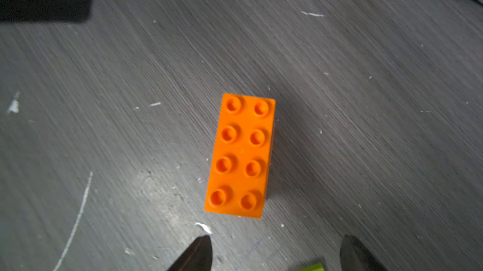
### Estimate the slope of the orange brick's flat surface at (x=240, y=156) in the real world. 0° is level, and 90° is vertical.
2 deg

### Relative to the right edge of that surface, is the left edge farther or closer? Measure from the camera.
farther

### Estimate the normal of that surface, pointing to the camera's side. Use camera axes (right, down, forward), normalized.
x=-0.17, y=-0.18, z=-0.97

